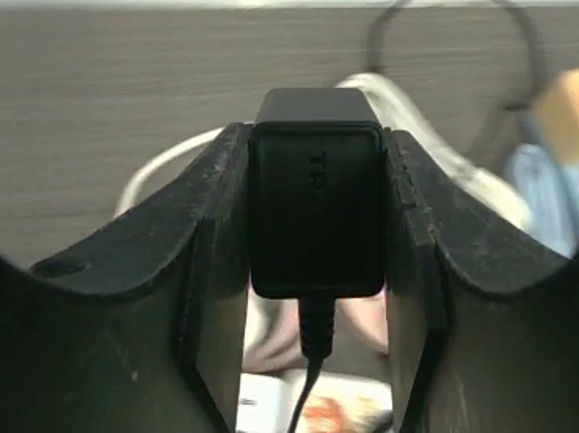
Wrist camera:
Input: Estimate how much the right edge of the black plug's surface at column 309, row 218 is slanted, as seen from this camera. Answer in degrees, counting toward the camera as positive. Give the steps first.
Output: Normal (right, down, forward): [-0.03, 0.34, -0.94]
Result: 0
